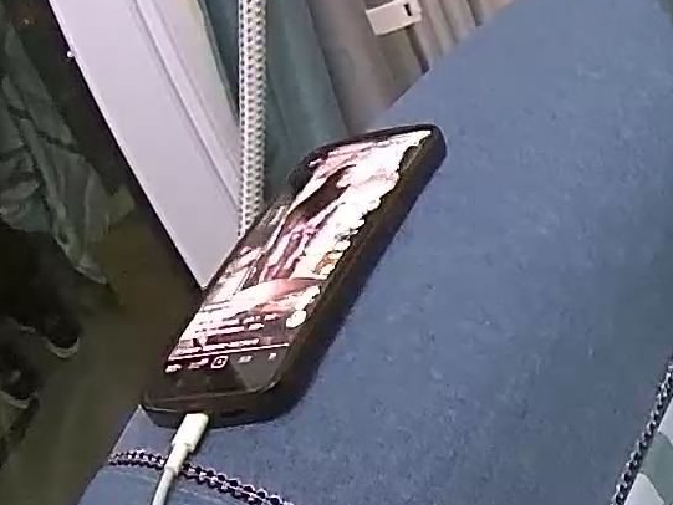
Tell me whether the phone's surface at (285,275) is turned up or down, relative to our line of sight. up
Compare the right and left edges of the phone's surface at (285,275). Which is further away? the left edge
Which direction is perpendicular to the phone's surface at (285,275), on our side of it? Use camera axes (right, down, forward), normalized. (-0.40, -0.78, -0.48)
